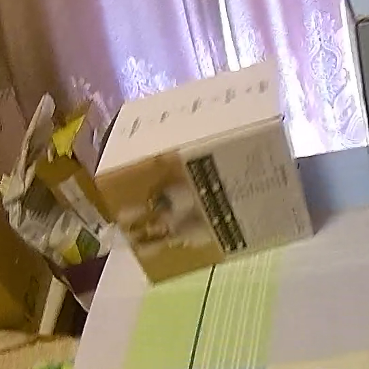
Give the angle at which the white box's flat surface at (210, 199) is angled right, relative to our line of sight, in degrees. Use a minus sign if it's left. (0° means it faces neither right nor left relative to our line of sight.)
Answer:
-1
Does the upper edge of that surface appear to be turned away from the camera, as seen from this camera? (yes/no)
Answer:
No.
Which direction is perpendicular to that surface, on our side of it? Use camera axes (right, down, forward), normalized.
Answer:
x=-0.06, y=0.56, z=-0.83
